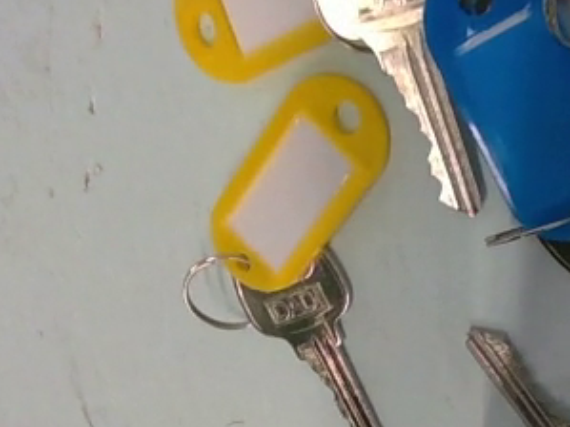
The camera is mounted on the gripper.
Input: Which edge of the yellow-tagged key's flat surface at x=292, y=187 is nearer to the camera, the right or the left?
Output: The right edge
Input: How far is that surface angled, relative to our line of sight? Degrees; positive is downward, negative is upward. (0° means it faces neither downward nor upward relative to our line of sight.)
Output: 10
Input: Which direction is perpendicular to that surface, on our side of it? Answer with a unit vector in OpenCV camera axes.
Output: [-0.54, 0.18, -0.82]
